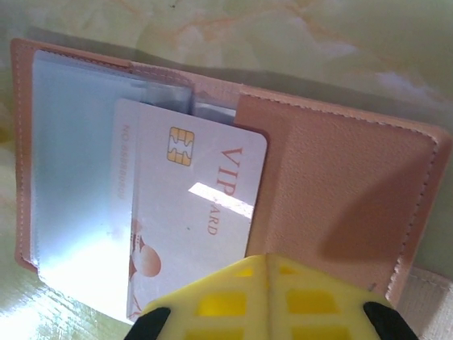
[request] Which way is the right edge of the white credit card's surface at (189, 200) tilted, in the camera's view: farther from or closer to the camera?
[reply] closer
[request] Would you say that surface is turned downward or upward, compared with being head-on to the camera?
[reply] down
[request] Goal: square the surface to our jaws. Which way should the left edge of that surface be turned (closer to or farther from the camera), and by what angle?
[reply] turn it closer to the camera by 16°
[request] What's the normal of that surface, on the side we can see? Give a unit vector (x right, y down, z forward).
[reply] x=-0.38, y=0.23, z=-0.89
